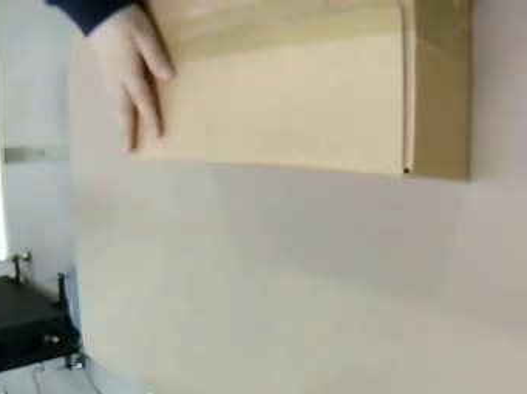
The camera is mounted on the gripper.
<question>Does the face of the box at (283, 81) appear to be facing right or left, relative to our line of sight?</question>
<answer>Left</answer>
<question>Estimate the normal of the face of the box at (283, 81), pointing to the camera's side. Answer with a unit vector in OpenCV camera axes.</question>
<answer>x=-0.72, y=0.05, z=-0.69</answer>
